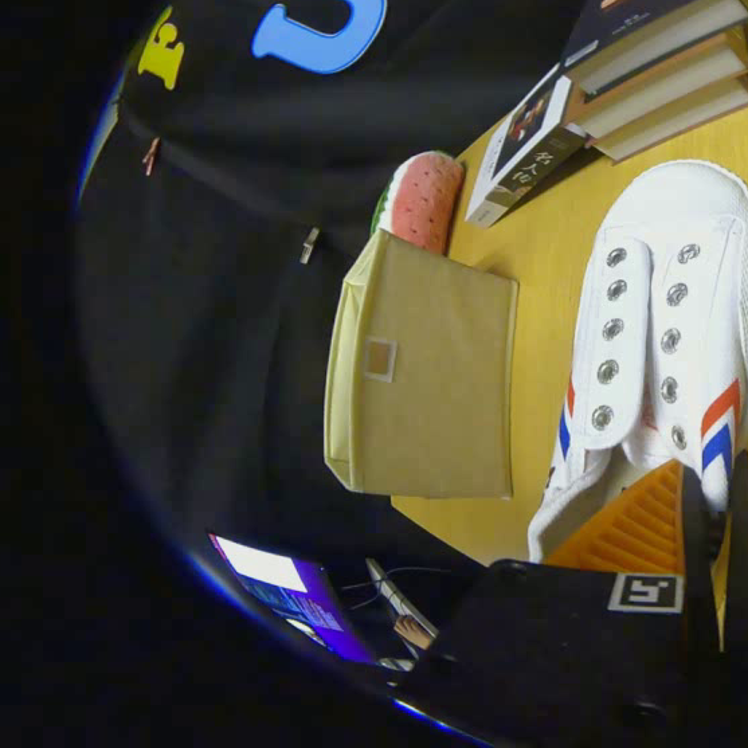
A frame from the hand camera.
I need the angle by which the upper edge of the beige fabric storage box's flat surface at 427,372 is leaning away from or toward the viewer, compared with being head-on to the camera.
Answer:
Away by 3°.
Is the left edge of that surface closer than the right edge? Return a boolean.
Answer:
True
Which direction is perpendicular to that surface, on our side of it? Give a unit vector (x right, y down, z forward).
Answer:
x=0.28, y=-0.03, z=-0.96
